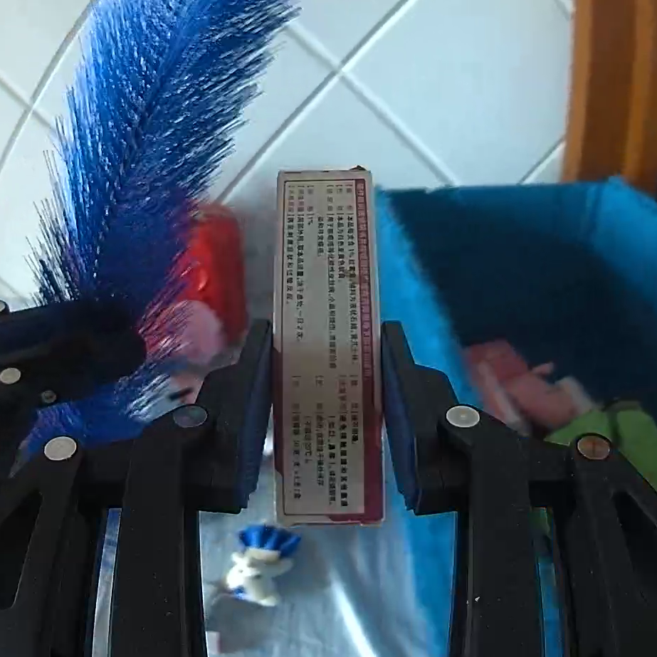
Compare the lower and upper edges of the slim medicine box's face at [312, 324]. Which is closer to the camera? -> Lower
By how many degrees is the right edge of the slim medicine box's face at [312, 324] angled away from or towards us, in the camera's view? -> Towards by 7 degrees
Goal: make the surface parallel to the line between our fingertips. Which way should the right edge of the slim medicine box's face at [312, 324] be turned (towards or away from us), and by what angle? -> Turn it away from us by 5 degrees
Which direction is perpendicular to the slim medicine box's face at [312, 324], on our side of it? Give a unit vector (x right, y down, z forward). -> x=-0.08, y=-0.18, z=-0.98
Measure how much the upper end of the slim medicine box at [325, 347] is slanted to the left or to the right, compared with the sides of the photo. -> Left by 1 degree
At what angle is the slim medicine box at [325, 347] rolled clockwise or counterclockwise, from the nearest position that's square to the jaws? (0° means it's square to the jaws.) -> CCW by 1 degree
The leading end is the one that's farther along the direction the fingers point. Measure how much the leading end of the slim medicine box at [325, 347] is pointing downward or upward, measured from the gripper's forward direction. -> Up by 51 degrees
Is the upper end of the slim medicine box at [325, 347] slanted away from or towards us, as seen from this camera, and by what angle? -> Away by 8 degrees
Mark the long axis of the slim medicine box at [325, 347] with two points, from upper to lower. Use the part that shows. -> [324, 167] and [327, 526]
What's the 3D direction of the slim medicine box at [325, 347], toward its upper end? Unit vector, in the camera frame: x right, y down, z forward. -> x=-0.01, y=-0.99, z=0.16
